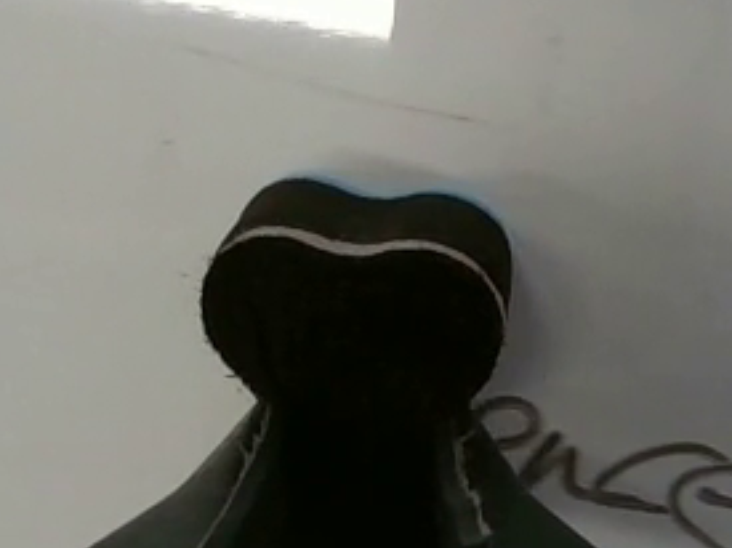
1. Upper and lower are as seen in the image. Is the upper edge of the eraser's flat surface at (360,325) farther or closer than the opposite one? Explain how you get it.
Normal (right, down, forward): (-0.09, 0.32, -0.94)
Result: closer
